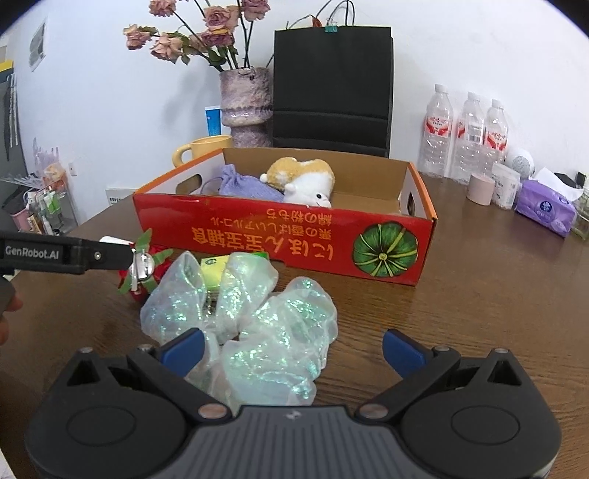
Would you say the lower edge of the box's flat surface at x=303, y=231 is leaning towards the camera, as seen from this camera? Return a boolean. False
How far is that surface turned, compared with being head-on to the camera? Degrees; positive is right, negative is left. -17
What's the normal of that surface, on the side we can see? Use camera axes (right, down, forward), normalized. [-0.28, 0.53, -0.80]
